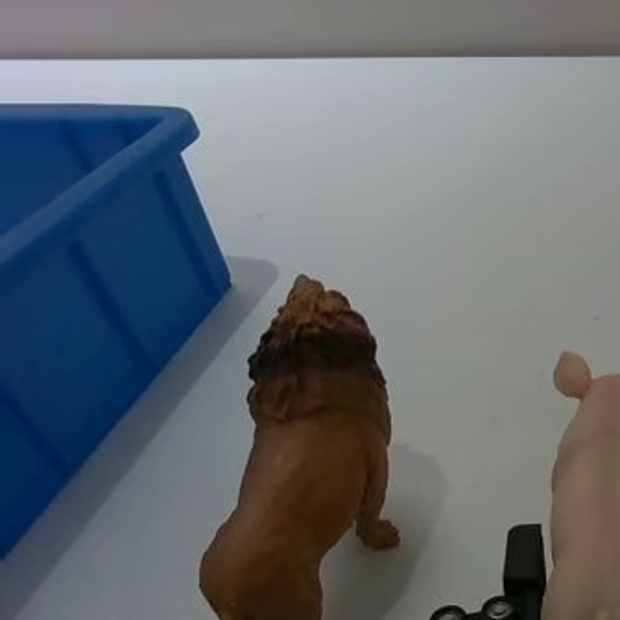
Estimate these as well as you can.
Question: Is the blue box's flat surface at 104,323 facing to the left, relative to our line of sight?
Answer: No

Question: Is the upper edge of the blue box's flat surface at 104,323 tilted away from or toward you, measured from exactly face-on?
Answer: Toward me

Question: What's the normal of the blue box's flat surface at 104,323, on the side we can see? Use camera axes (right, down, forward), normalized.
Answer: x=0.90, y=0.10, z=-0.42

